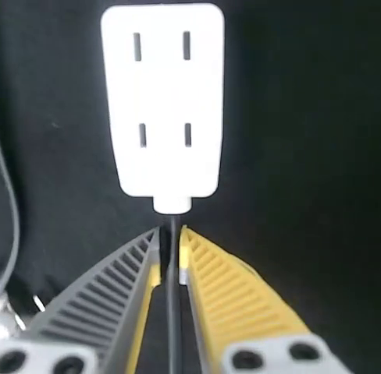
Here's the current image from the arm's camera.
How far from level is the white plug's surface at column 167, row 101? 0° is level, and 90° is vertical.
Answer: 3 degrees
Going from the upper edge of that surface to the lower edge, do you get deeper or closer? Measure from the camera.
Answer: deeper
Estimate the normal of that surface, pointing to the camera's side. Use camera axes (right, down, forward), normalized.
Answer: [0.00, 0.41, -0.91]
